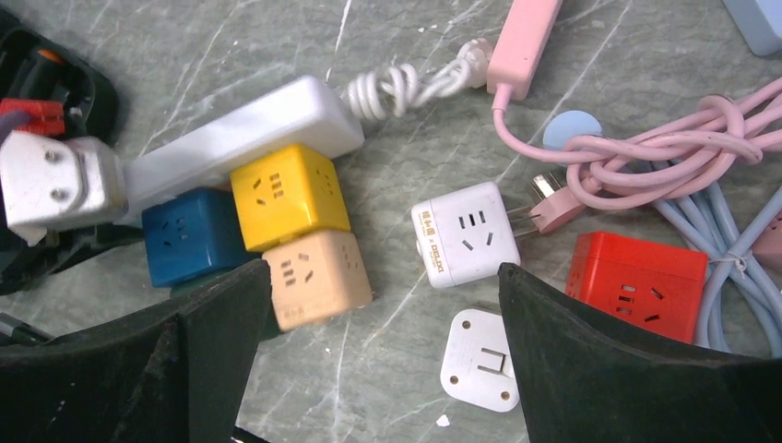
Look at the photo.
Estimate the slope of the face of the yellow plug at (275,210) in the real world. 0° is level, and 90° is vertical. 2 degrees
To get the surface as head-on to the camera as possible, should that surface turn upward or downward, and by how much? turn it 5 degrees down
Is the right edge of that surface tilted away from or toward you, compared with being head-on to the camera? toward
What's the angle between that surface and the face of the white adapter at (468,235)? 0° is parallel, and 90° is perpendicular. 3 degrees
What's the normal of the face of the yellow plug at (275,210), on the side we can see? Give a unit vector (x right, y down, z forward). [-0.29, -0.05, -0.96]
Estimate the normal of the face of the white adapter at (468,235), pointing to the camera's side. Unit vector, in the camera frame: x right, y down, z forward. [-0.25, -0.08, -0.96]
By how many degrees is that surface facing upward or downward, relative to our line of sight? 3 degrees up
